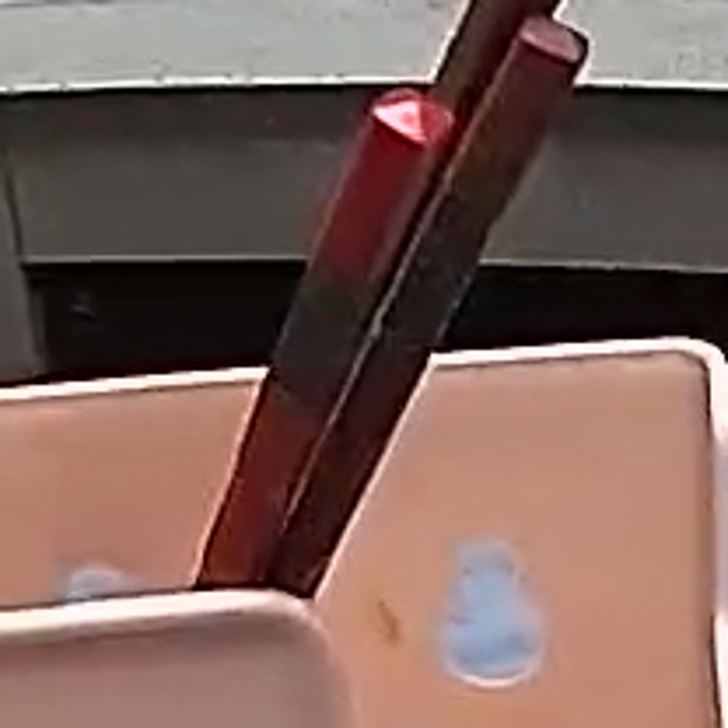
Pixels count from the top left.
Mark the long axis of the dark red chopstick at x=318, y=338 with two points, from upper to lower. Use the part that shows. x=425, y=89 and x=218, y=590
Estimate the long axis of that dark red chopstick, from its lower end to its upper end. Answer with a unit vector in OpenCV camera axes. x=0.29, y=-0.69, z=-0.66
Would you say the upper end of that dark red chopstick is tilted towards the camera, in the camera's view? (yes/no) yes
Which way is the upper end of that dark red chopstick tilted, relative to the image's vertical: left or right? right
